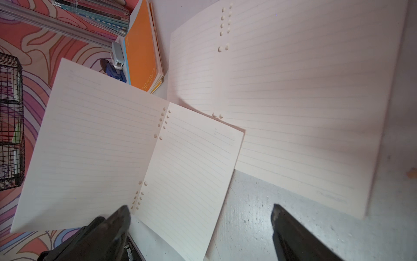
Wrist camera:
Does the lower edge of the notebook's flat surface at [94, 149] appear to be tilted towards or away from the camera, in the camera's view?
away

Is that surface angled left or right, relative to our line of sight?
right

